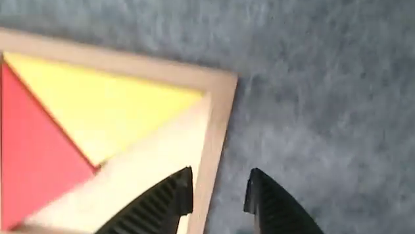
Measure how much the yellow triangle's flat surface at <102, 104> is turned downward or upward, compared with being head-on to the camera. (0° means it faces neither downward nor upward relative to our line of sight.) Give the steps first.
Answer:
Normal (right, down, forward): [-0.04, 0.24, -0.97]
Result: 12° downward
